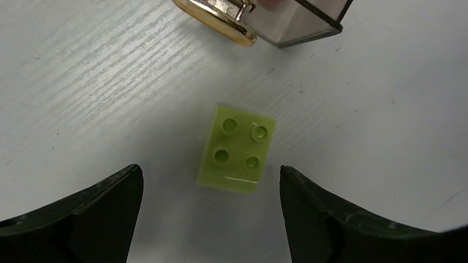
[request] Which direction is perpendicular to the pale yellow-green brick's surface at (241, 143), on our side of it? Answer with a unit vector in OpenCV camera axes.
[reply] x=0.18, y=0.21, z=-0.96
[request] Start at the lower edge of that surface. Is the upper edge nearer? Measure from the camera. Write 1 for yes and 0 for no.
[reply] 1
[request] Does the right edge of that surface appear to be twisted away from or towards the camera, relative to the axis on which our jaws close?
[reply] away from the camera
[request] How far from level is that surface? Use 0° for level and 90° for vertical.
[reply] 3 deg
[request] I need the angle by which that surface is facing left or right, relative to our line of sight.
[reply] 12 deg right
